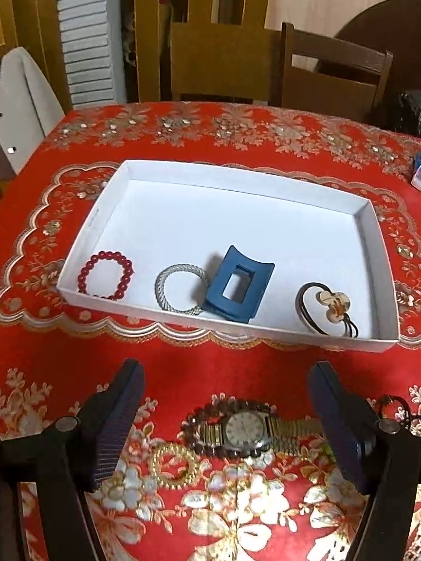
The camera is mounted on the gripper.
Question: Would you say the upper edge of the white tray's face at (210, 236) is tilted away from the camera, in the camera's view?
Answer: Yes

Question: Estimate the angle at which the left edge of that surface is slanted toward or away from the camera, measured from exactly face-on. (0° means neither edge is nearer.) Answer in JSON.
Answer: {"direction": "toward", "degrees": 4}

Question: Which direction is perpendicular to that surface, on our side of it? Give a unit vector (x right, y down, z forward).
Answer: (0.05, -0.56, -0.83)

